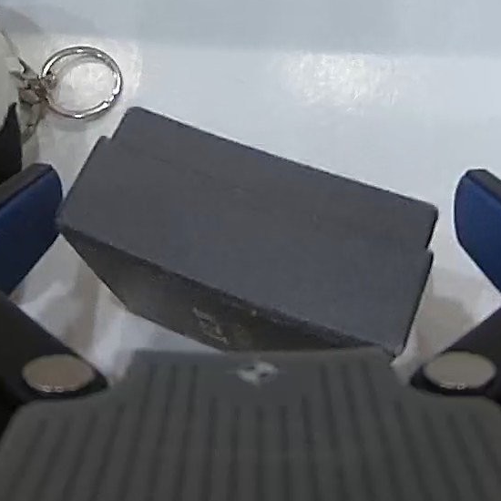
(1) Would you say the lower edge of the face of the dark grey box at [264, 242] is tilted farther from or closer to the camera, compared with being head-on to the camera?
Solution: Closer to the camera
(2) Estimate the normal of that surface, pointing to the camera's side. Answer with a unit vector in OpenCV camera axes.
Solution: (-0.09, -0.32, -0.94)
